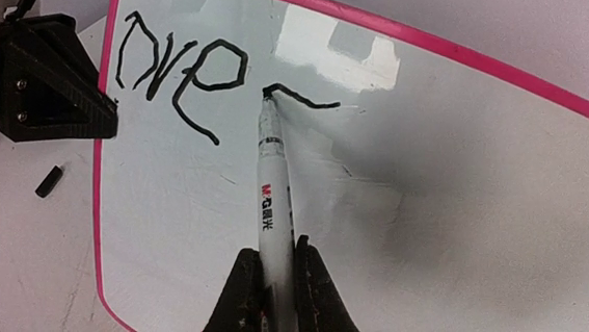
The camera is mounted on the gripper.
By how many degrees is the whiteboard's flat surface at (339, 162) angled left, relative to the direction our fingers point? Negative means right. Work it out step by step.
Normal (right, down, forward): x=-0.35, y=0.37, z=-0.86
Fingers: x=-0.04, y=-0.64, z=0.77
Result: 24

